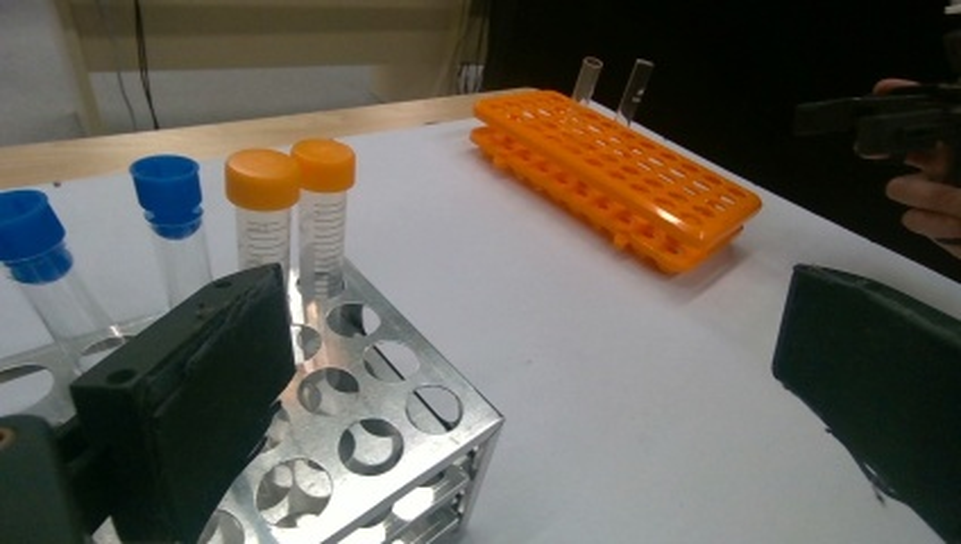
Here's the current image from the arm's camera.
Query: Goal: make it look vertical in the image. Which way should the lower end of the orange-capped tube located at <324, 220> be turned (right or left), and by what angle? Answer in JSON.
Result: {"turn": "right", "degrees": 4}
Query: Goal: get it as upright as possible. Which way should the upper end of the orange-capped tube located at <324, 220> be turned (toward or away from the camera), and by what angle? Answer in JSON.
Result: {"turn": "toward", "degrees": 1}
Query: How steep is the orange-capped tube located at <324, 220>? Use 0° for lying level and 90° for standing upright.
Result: 86°.
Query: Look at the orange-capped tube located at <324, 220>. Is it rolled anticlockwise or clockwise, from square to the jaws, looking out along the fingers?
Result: Clockwise.
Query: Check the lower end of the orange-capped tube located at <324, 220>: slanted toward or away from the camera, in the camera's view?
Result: Away.
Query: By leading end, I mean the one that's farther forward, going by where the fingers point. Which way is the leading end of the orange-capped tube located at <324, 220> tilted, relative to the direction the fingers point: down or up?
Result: Down.
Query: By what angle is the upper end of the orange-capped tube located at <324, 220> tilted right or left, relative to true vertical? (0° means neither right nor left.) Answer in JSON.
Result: {"direction": "right", "degrees": 4}
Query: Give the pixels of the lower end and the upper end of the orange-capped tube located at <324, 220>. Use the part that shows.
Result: <318, 300> and <330, 139>
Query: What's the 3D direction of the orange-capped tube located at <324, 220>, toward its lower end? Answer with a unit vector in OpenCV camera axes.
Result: x=-0.25, y=0.77, z=0.58
